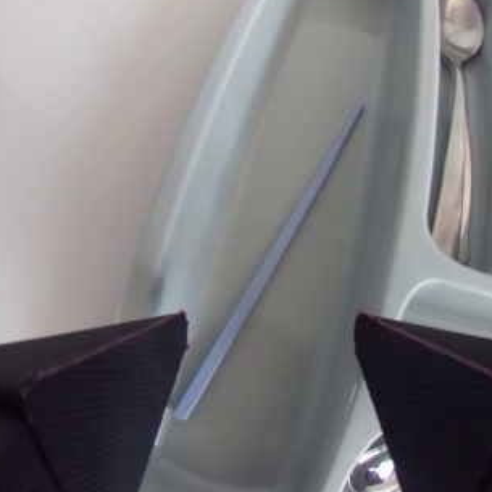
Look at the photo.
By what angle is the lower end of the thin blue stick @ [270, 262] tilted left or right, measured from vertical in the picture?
30 degrees left

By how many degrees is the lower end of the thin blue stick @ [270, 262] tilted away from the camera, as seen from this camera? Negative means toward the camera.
-17

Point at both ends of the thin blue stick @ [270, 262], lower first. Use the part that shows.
[178, 418] and [360, 104]

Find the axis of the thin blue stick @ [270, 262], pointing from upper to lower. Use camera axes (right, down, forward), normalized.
x=-0.51, y=0.83, z=-0.24

